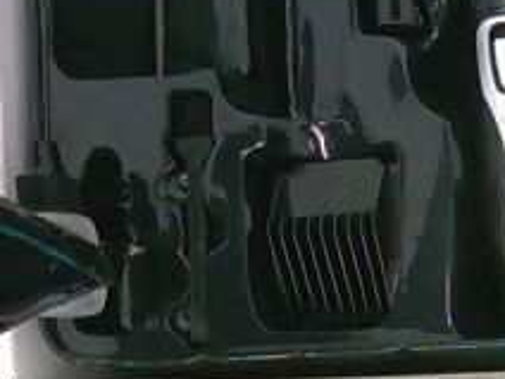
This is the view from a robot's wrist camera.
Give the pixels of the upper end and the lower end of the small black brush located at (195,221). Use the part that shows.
(189,91) and (201,344)

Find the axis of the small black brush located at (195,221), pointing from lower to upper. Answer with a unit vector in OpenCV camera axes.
[0.01, -0.97, 0.26]

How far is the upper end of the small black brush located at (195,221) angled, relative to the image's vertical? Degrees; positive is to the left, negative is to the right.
3

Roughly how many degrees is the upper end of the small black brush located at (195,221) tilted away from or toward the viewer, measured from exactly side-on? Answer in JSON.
{"direction": "away", "degrees": 13}

